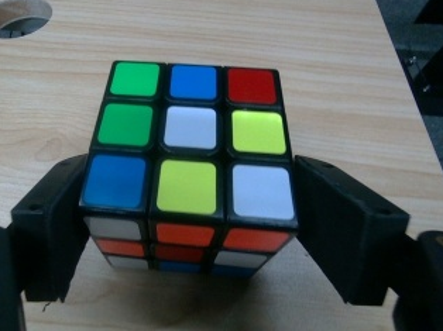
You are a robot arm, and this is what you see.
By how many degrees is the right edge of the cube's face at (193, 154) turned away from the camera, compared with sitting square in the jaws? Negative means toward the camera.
-2
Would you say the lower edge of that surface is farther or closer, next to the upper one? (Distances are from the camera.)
Closer
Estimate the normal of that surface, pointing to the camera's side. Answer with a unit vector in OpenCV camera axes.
(0.14, -0.50, -0.85)
